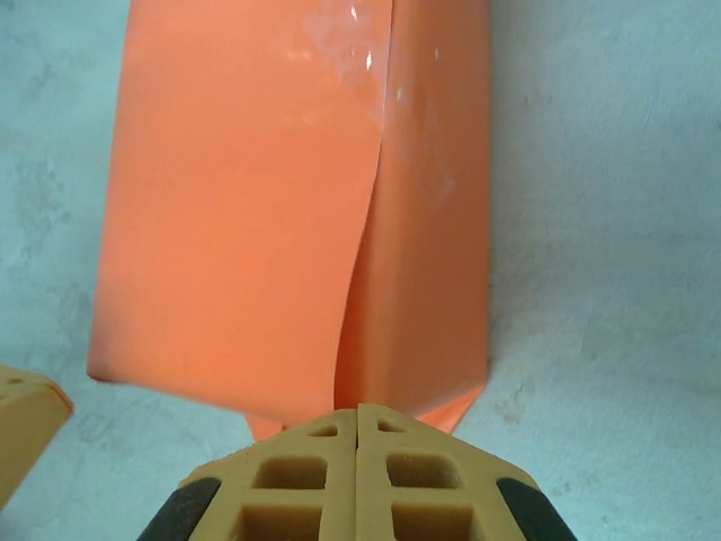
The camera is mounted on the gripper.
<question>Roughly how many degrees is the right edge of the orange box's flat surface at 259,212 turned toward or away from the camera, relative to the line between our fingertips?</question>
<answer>Toward by 33 deg</answer>
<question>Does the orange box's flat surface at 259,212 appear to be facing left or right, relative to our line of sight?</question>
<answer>Left</answer>
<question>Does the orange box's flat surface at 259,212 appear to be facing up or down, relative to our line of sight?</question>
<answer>Up</answer>
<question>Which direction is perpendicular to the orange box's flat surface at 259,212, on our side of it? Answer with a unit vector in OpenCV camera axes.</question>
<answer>(-0.55, -0.10, -0.83)</answer>
